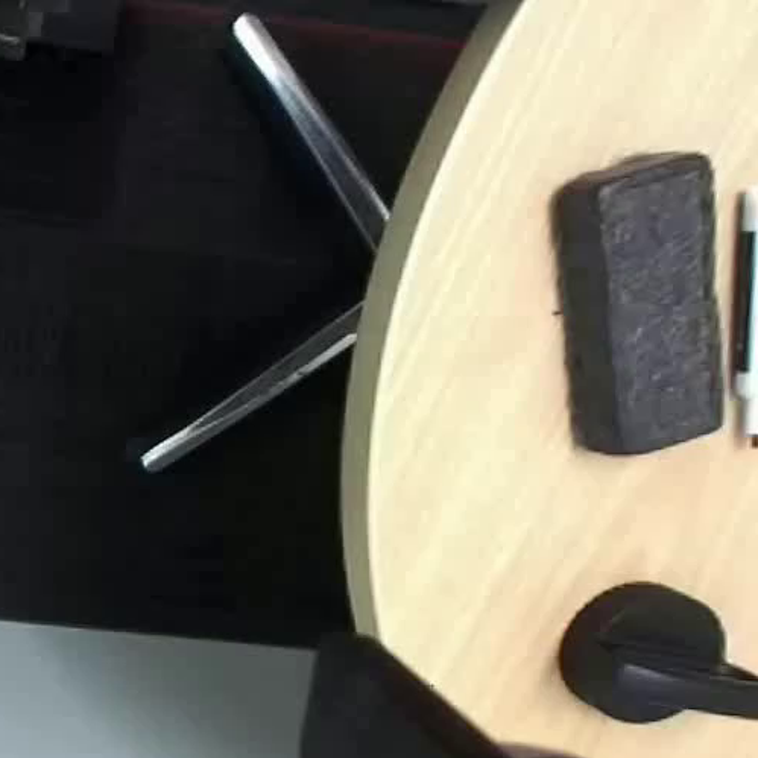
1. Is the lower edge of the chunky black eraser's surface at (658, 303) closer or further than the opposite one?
further
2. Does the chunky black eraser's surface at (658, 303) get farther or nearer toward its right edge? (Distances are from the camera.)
farther
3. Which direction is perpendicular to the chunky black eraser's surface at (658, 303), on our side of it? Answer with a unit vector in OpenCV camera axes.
[0.46, 0.18, -0.87]
